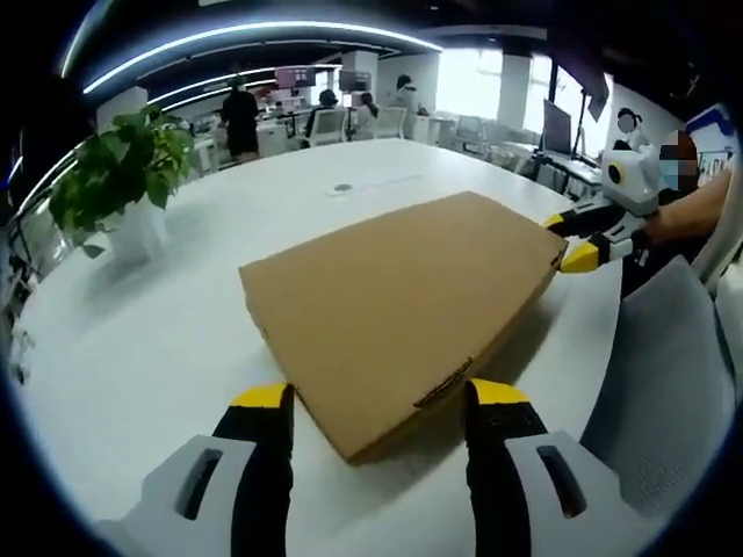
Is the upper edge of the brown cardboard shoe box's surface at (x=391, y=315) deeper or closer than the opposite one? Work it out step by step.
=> Normal (right, down, forward): x=0.01, y=-0.74, z=-0.67
Result: Deeper
